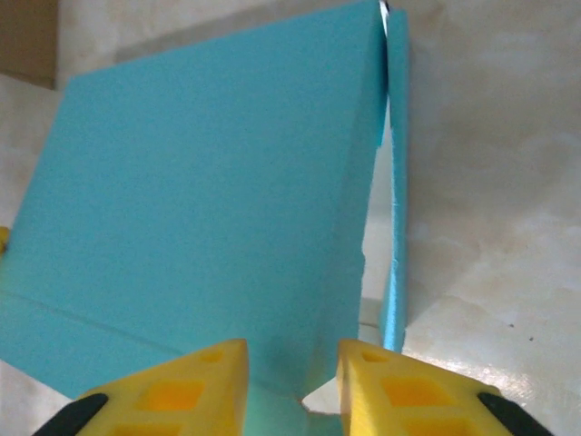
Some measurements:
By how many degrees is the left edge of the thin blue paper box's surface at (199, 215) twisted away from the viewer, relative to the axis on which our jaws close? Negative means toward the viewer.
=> 27
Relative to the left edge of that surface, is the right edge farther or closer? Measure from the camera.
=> Closer
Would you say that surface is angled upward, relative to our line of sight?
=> Yes
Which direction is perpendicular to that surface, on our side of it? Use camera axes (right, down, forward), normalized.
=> (-0.45, -0.30, -0.84)
